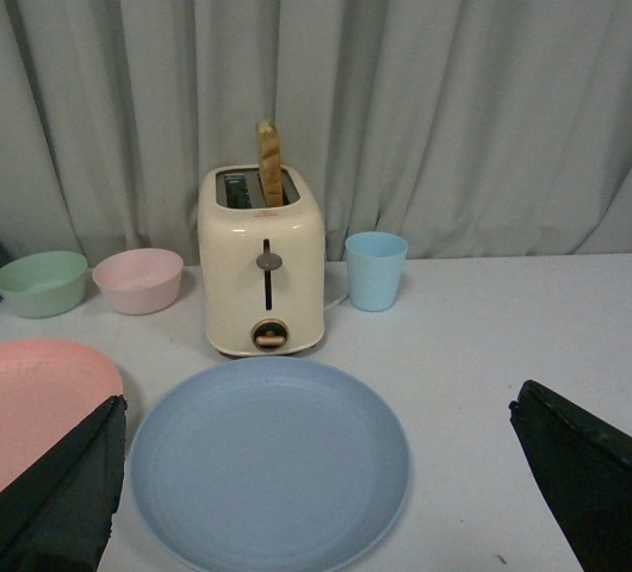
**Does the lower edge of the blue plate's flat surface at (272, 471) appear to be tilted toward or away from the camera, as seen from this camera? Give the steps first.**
Normal (right, down, forward): [0.03, -0.86, -0.50]
Result: Toward the camera.

